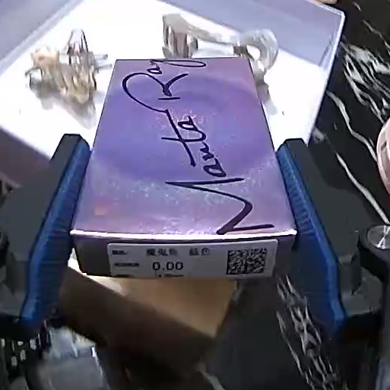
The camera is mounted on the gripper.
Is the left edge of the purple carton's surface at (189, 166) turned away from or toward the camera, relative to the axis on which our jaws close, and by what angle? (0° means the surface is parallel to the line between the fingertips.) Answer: away from the camera by 2 deg
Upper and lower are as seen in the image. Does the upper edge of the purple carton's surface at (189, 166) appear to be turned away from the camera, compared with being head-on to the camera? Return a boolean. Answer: true
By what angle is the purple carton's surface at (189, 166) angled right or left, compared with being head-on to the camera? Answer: left by 1 deg
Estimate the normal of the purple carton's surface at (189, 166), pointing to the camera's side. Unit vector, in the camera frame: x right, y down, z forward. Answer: (-0.01, -0.71, -0.70)
